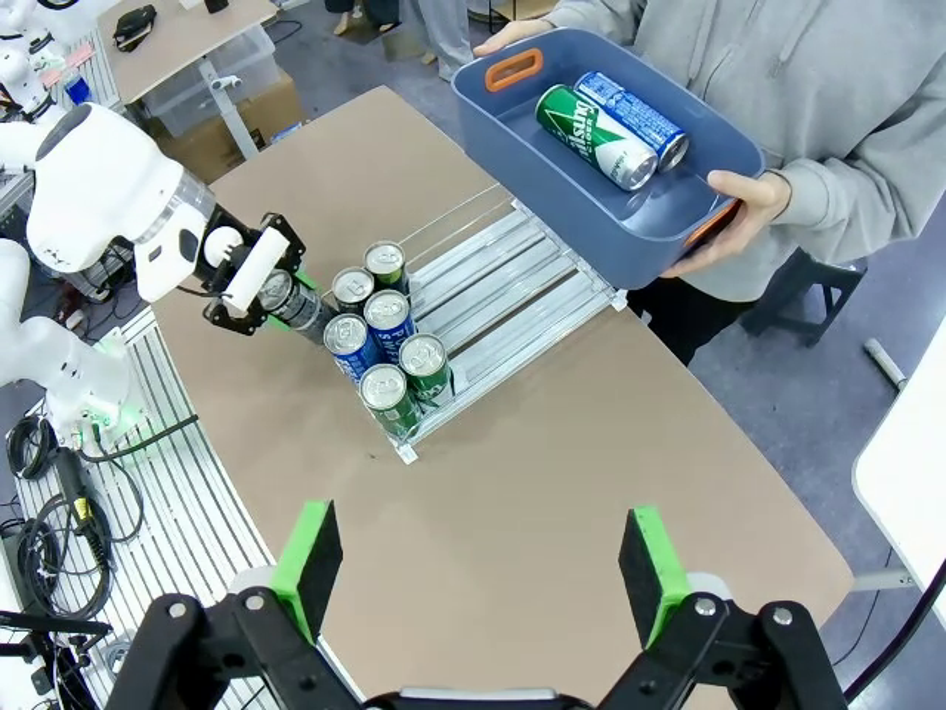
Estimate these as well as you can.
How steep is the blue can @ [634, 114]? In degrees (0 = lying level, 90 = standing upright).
3 degrees.
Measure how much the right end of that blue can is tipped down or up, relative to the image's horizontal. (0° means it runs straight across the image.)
37 degrees down.
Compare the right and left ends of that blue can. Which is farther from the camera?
Left.
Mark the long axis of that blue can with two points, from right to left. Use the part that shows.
[685, 154] and [581, 76]
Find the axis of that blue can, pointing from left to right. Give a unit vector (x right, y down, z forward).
(0.65, 0.71, -0.29)
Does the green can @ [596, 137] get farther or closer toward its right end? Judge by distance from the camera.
Closer.
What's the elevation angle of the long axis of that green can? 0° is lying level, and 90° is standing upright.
2 degrees.
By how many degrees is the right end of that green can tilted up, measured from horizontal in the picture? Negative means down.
-37
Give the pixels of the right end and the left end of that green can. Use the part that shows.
[649, 179] and [542, 97]
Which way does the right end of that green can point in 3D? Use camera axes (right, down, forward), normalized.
(0.64, 0.71, -0.30)
